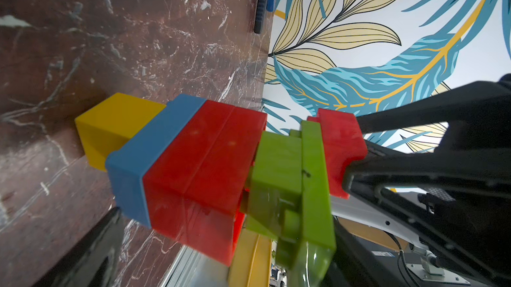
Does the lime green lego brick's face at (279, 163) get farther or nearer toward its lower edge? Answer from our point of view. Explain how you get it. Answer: Normal (right, down, forward): x=0.10, y=-0.78, z=-0.62
Result: nearer
